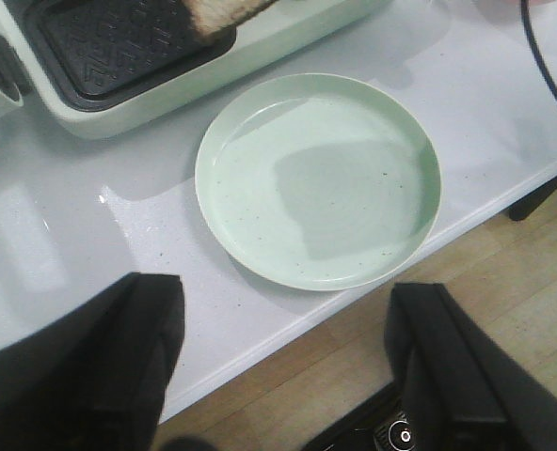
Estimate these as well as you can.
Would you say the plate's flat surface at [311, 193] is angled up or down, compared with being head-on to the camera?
Up
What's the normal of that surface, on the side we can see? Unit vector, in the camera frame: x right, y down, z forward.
[0.02, -0.38, -0.92]
